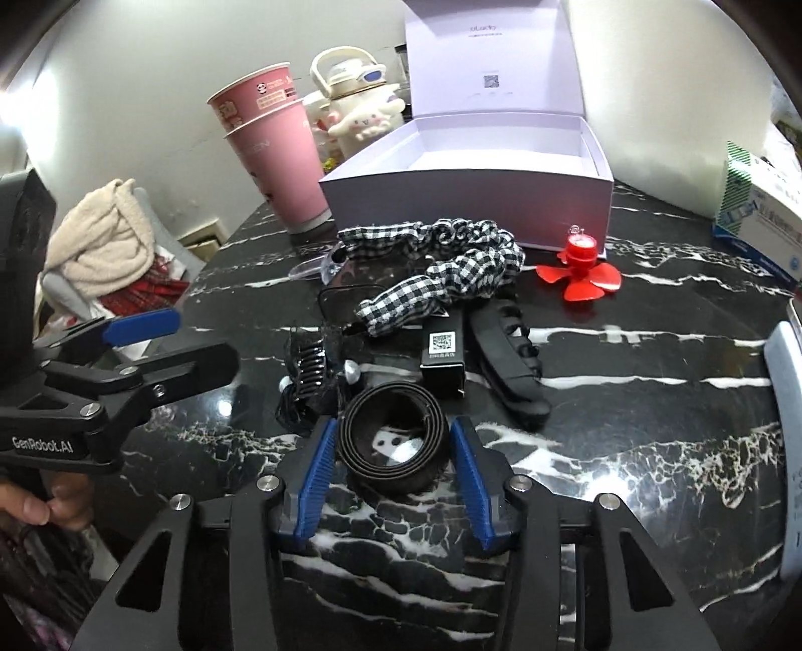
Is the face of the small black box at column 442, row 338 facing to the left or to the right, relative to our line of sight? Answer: Left
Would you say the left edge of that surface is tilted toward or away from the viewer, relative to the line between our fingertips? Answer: Away
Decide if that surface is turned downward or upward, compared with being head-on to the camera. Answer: Up
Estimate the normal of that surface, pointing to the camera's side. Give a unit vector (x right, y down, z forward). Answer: (-0.25, -0.66, -0.71)
